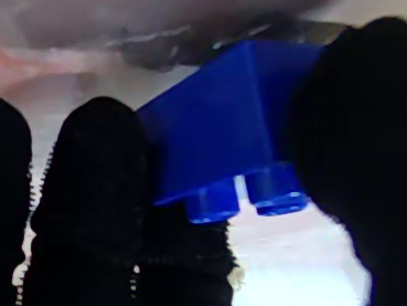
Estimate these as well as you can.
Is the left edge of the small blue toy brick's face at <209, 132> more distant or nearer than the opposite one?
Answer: more distant
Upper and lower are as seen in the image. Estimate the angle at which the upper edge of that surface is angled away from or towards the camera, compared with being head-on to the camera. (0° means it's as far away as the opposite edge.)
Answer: away by 4 deg
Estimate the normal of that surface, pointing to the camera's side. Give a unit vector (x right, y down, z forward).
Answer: [-0.74, -0.02, -0.67]
